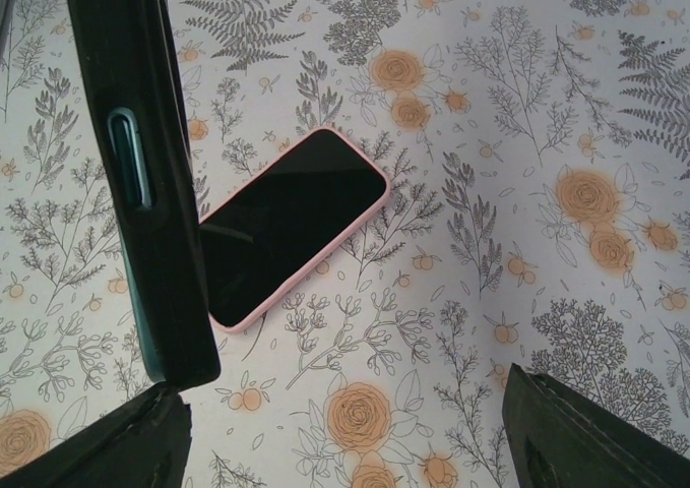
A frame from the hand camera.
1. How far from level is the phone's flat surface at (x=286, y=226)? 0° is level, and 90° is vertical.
1 degree
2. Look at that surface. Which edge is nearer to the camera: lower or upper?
the lower edge
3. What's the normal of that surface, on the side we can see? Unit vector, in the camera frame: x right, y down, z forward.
x=0.00, y=-0.33, z=-0.95
